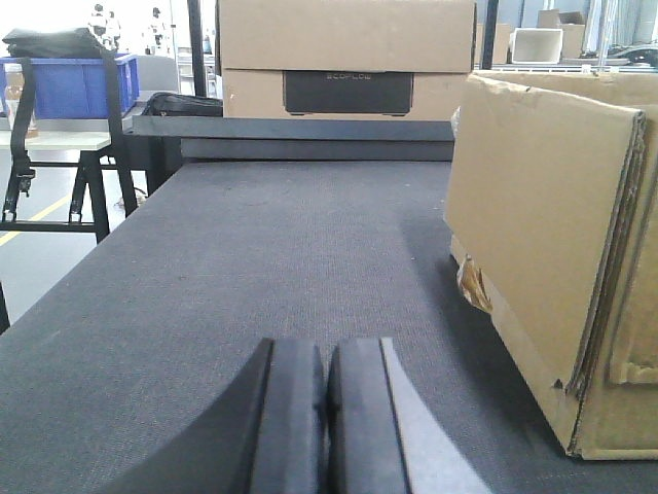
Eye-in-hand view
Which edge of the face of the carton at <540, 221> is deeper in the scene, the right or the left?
The left edge.
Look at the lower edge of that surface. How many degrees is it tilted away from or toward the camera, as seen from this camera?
Toward the camera by 3 degrees.
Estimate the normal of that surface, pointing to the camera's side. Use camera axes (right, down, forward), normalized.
x=-1.00, y=-0.02, z=-0.01
